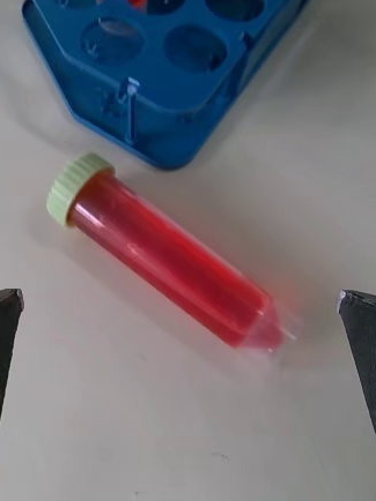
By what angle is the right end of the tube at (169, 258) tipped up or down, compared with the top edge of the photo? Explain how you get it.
Ends: right (279, 346); left (60, 172)
Result: 38 degrees down

